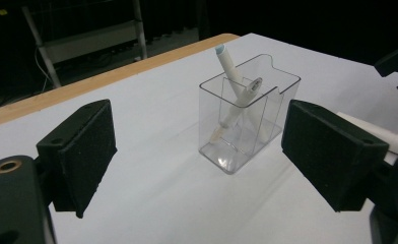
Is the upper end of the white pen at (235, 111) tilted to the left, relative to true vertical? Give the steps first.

Ends: upper (261, 78); lower (211, 142)
Axis, lower to upper (right, down, forward): [0.31, -0.53, -0.79]
Up: [0.02, -0.77, -0.63]
Result: no

